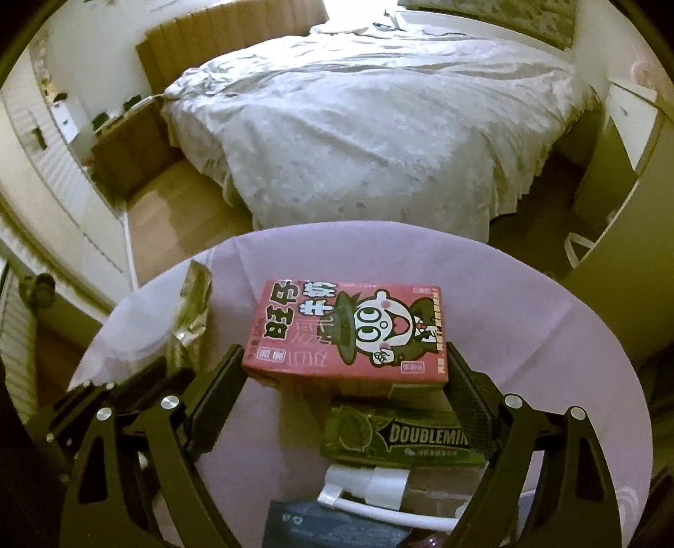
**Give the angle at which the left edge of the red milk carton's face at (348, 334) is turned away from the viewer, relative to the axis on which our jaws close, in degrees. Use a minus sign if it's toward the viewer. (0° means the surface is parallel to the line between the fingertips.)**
5

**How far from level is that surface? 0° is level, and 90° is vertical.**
10°

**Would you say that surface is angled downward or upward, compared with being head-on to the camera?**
upward

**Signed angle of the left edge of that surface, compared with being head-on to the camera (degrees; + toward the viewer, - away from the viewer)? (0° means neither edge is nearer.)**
-3

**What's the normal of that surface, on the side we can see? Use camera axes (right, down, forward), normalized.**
[-0.08, -0.63, -0.77]

